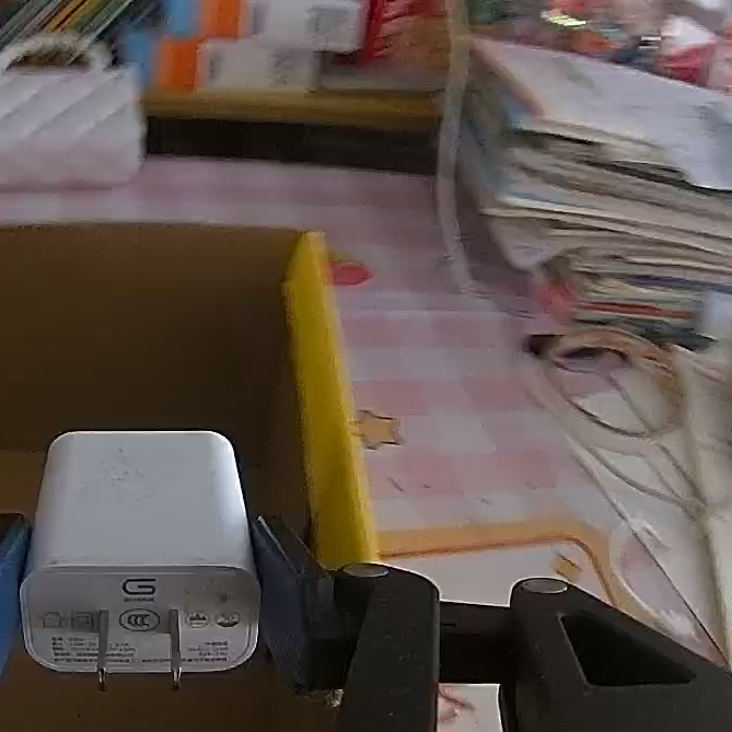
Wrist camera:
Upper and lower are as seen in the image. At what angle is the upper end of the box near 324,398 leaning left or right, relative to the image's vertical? Left by 9 degrees.
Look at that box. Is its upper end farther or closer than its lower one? Farther.
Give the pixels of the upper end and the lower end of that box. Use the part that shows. 295,233 and 349,564
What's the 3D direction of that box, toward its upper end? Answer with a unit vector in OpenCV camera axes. (-0.15, -0.63, 0.76)
